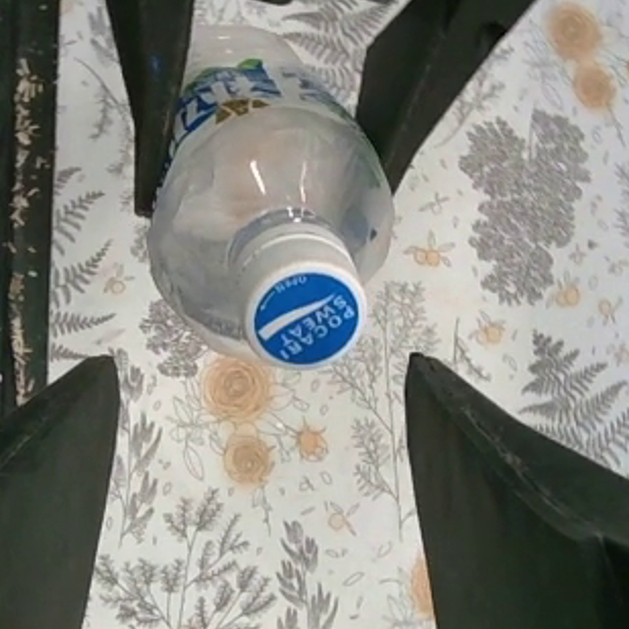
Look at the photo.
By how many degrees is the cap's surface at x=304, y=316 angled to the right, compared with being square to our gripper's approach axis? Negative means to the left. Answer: 11
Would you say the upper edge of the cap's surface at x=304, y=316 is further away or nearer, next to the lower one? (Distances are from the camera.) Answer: nearer
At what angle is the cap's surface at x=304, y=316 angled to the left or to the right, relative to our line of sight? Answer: 13° to the right
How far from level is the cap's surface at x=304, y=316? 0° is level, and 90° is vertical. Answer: 31°
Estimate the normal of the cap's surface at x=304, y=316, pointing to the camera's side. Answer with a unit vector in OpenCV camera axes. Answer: [0.21, 0.45, -0.86]
